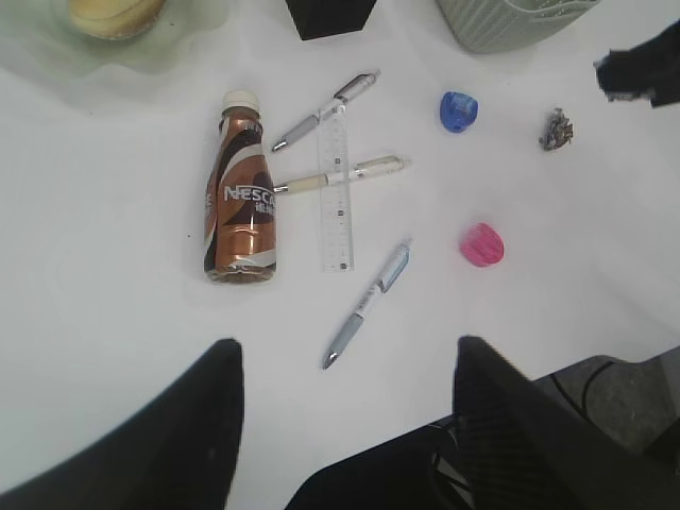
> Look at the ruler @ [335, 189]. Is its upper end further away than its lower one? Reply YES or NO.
YES
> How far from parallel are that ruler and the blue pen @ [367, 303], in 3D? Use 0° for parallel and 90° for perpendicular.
41°
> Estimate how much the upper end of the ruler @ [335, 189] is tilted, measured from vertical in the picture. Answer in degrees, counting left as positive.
3
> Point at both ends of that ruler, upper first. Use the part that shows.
[330, 104] and [339, 271]
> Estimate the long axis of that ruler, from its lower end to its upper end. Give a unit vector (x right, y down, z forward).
[-0.05, -0.98, 0.19]
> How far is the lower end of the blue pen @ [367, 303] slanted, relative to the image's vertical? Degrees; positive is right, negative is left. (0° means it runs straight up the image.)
-36
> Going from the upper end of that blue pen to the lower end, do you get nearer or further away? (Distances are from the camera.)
nearer
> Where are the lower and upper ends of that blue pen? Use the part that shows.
[321, 367] and [412, 241]
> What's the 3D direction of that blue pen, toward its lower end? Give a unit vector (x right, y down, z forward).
[-0.58, 0.73, -0.37]
